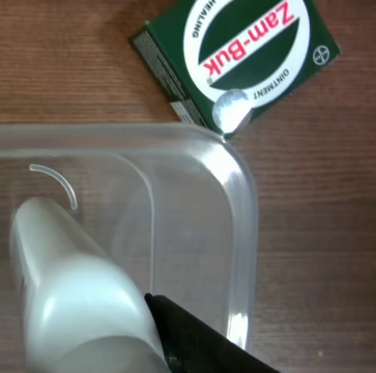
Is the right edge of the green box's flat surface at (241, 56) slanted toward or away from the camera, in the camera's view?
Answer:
Away from the camera.
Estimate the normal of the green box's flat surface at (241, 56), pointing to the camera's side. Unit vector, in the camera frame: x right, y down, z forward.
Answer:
[0.47, 0.17, -0.87]
